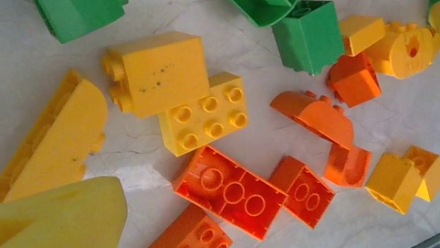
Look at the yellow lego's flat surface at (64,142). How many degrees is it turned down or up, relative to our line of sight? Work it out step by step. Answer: Normal (right, down, forward): [0.46, 0.28, -0.84]
Result: 19 deg down.
